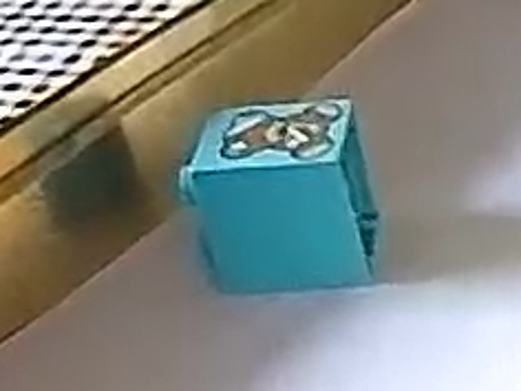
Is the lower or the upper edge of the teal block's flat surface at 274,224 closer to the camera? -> Upper.
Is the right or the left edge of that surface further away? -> Left.
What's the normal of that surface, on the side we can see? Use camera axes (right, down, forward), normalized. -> [-0.21, 0.40, -0.89]
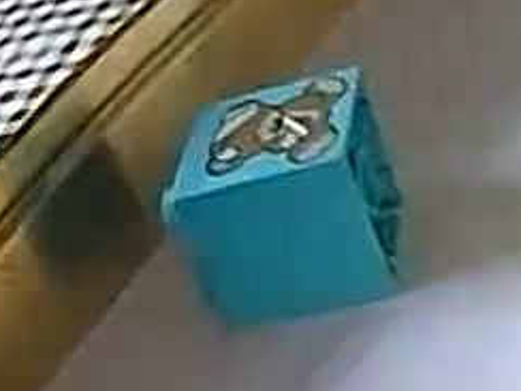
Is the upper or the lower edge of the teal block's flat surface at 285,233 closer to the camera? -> Upper.
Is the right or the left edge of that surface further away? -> Left.
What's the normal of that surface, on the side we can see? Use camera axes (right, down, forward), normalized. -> [-0.21, 0.54, -0.82]
